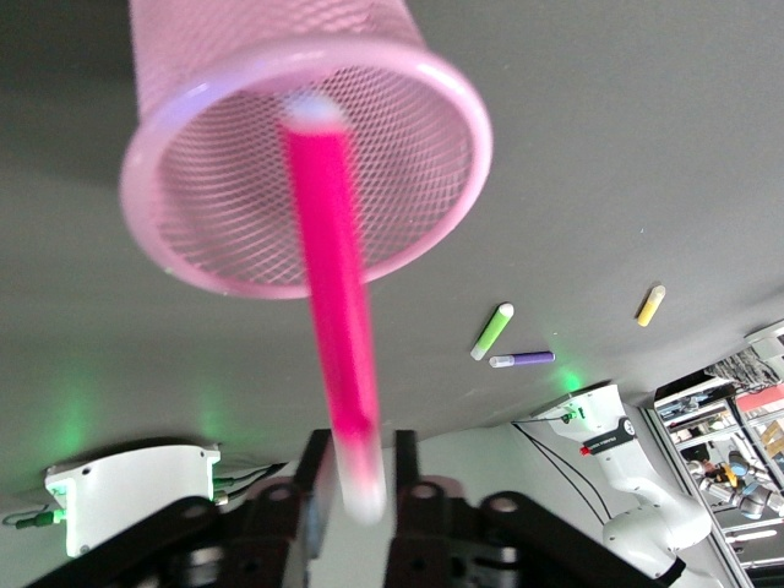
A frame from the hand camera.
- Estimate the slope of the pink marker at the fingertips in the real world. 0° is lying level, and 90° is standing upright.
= 38 degrees
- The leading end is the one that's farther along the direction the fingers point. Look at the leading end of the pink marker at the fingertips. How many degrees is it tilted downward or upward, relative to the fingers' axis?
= 70 degrees downward
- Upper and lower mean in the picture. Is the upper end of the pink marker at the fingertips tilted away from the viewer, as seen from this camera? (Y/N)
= N
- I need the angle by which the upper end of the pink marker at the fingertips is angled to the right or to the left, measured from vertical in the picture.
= 8 degrees to the left
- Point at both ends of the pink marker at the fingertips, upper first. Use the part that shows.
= (309,95) and (370,522)
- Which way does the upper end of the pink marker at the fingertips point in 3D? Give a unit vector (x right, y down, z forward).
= [-0.08, -0.91, -0.41]
